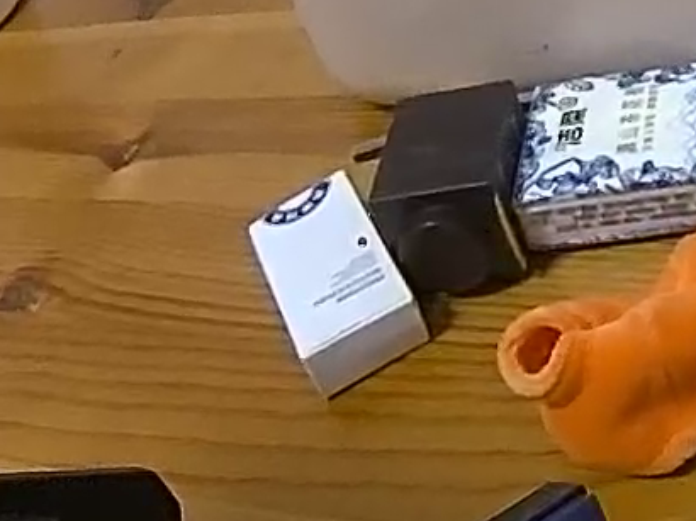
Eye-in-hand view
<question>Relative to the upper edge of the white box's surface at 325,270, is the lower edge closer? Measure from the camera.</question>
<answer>yes</answer>
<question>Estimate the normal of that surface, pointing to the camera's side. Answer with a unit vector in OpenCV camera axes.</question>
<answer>[-0.39, -0.70, -0.60]</answer>
